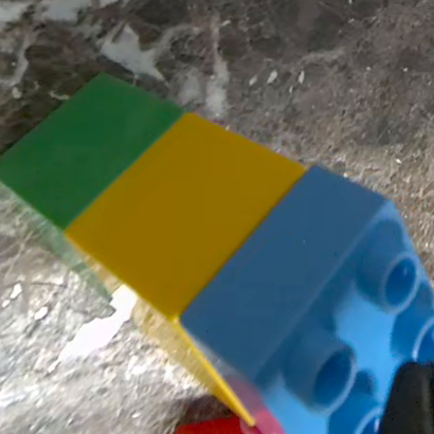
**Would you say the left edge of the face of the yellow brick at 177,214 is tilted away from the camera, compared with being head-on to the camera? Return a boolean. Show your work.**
Normal (right, down, forward): x=-0.54, y=-0.61, z=-0.58
Result: True

